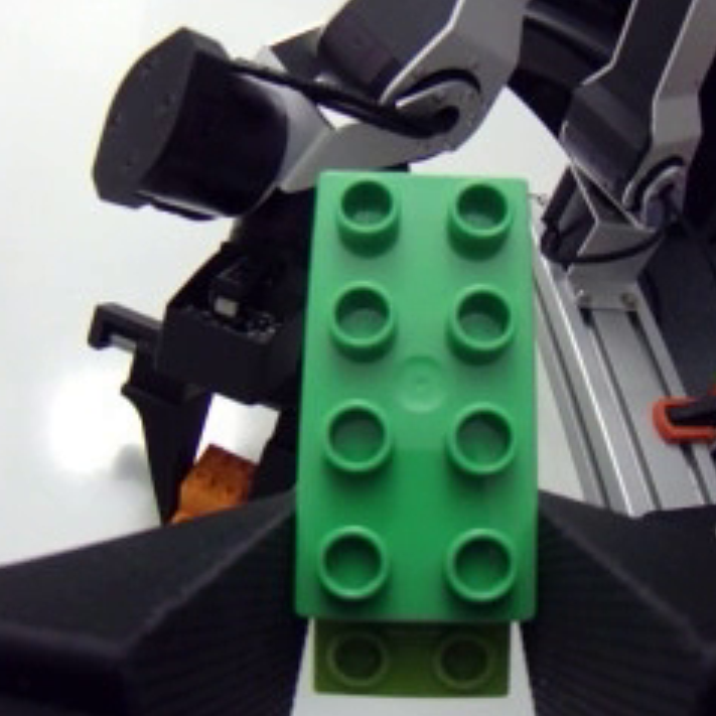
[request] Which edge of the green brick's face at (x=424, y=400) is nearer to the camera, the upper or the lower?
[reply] the lower edge
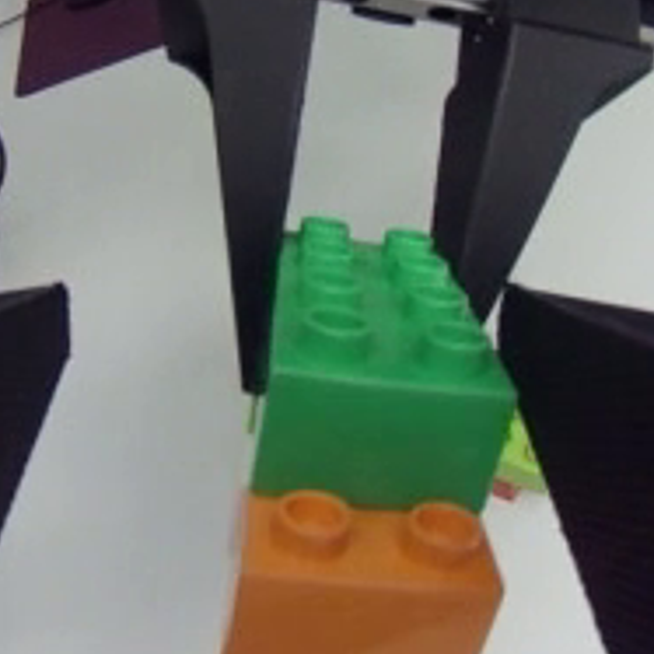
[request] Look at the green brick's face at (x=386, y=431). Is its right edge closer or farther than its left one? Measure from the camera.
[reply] farther
